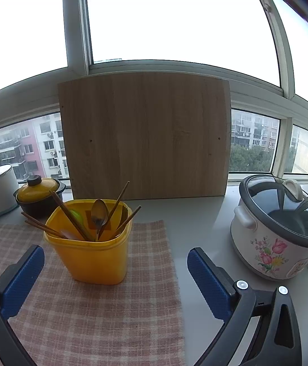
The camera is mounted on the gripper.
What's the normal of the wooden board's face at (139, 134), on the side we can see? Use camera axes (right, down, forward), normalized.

(0.12, 0.35, -0.93)

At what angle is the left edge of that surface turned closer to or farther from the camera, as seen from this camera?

closer by 3°

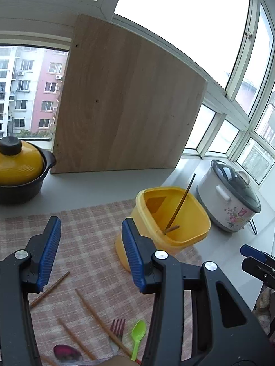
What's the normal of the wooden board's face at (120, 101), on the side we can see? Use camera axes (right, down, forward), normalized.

(0.58, 0.59, -0.56)

